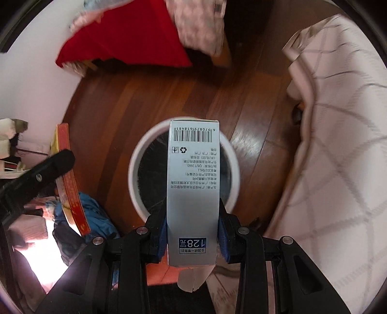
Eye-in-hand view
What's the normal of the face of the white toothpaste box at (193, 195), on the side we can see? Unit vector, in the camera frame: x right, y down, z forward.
[0.04, -0.14, -0.99]
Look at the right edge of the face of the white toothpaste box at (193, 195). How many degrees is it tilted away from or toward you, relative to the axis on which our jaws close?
away from me by 1°
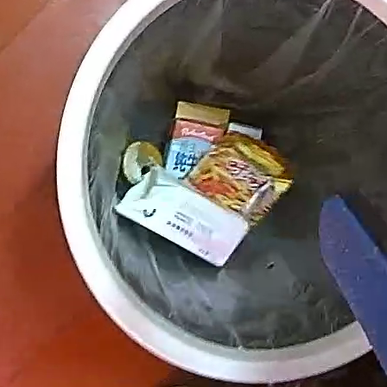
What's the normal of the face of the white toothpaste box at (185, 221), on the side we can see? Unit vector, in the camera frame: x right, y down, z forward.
[0.06, 0.04, -1.00]
